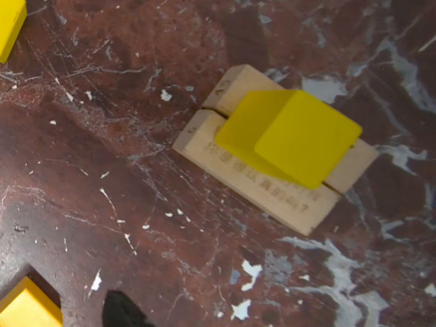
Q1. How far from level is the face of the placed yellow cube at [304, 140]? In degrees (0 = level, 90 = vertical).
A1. 1°.

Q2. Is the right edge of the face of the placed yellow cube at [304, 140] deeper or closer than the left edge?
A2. Deeper.

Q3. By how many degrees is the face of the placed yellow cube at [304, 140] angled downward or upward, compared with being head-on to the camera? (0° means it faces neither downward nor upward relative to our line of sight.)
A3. Downward by 7°.

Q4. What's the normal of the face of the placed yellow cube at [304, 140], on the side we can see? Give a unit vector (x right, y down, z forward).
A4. x=0.48, y=0.16, z=-0.86

